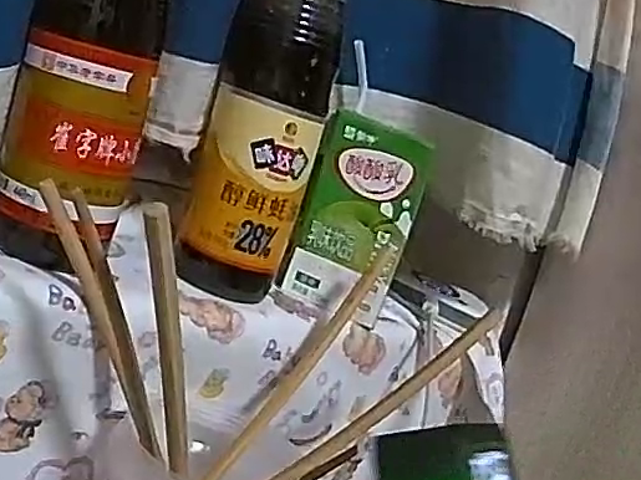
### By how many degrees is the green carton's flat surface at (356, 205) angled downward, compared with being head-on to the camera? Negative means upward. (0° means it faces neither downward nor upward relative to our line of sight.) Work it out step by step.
Normal (right, down, forward): x=-0.01, y=0.17, z=-0.98
Result: 8

